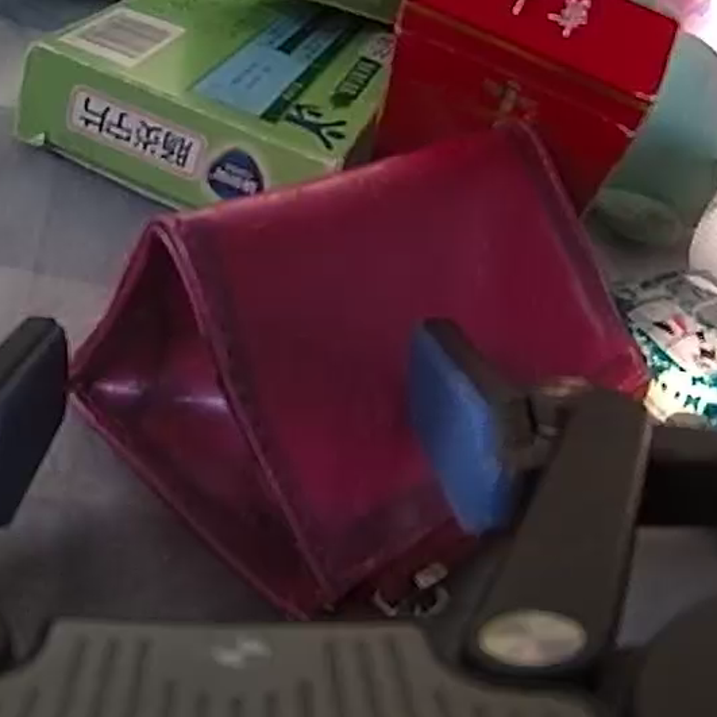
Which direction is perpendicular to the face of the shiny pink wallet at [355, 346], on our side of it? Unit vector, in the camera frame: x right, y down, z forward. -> (0.61, -0.23, -0.76)
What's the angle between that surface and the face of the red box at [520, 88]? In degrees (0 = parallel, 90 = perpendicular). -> 90 deg
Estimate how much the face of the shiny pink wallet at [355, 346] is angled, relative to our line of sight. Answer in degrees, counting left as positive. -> -38
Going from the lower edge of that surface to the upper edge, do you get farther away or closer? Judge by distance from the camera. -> farther away
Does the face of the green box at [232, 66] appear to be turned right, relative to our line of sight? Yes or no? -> yes
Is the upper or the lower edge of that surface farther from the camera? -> the upper edge
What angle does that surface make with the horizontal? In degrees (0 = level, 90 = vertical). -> 1 deg
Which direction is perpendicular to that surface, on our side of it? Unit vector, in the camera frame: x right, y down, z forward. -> (0.32, -0.75, -0.58)
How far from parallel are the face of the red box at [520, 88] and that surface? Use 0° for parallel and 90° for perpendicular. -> 66 deg
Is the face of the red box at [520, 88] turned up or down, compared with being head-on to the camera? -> down
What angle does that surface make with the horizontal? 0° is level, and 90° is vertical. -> 68 deg
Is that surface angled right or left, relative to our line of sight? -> left
